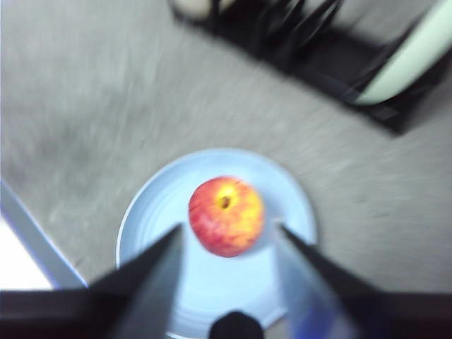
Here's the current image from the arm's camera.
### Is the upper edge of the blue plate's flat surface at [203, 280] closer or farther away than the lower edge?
Farther away

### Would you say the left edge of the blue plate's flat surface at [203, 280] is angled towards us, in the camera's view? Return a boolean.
False

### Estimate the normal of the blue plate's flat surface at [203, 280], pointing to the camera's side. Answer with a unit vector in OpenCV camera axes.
(-0.13, -0.50, -0.86)

